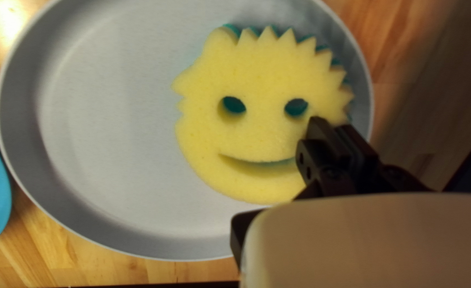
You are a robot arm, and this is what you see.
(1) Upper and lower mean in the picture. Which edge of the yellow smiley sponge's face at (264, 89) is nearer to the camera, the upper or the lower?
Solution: upper
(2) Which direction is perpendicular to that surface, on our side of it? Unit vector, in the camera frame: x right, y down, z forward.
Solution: [-0.10, 0.40, -0.91]
